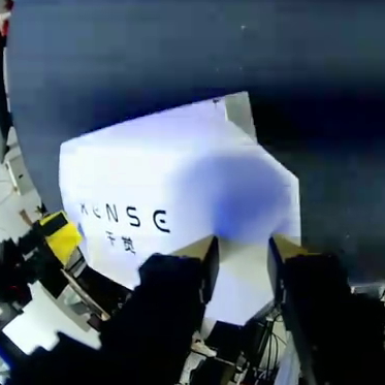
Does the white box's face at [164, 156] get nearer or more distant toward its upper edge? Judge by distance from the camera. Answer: nearer
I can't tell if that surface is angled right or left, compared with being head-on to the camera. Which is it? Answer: left
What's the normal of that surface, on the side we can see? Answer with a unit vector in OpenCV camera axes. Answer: [-0.51, 0.31, -0.80]
